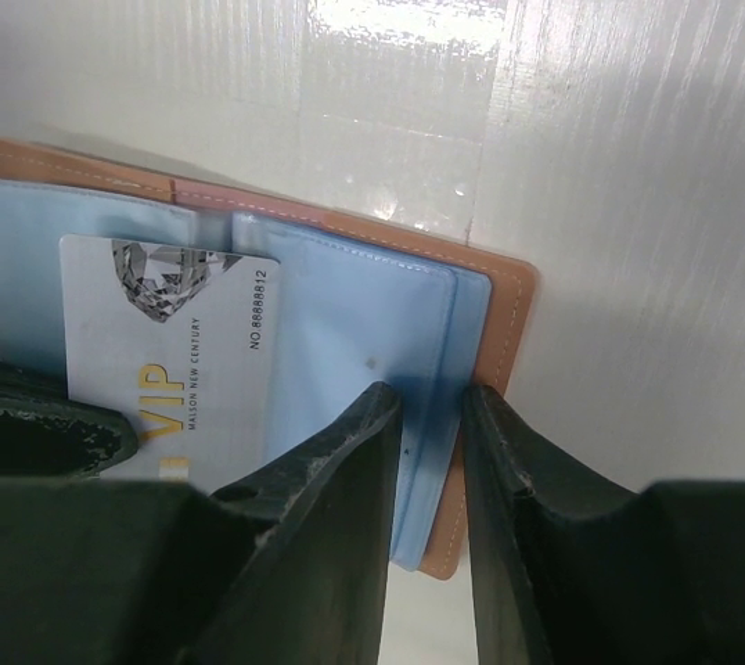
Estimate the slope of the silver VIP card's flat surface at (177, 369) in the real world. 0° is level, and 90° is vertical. 23 degrees
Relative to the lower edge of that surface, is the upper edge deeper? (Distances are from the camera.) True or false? false
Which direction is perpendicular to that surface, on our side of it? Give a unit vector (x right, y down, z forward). [0.04, 0.41, -0.91]
